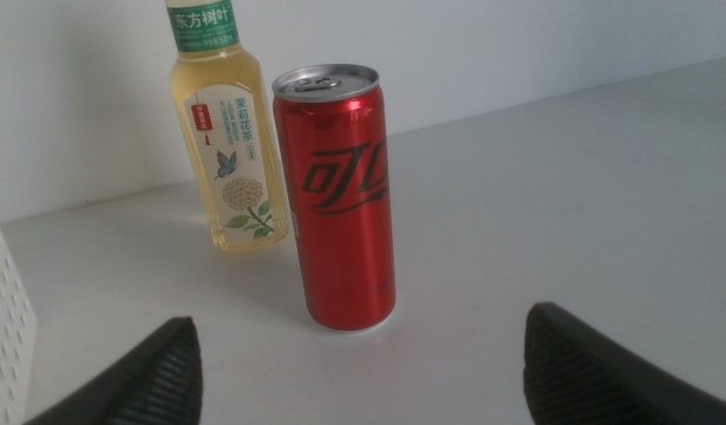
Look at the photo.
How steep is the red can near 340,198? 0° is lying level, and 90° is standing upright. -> 86 degrees.
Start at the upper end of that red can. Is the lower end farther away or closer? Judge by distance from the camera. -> Farther away.
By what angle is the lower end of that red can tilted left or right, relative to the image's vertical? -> Right by 6 degrees.
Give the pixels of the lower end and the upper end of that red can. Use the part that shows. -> 355,331 and 325,64
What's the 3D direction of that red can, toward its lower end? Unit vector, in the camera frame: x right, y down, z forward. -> x=0.07, y=0.82, z=0.56
